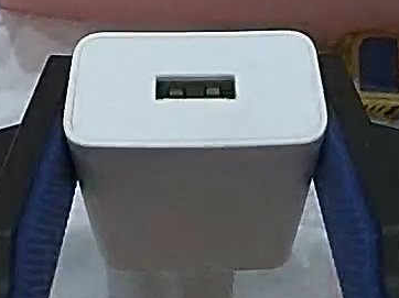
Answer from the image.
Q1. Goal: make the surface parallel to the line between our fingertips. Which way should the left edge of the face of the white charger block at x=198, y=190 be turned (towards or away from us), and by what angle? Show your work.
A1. Normal (right, down, forward): [0.03, 0.84, -0.55]
Line between the fingertips: [1.00, 0.00, 0.03]
Result: 0°.

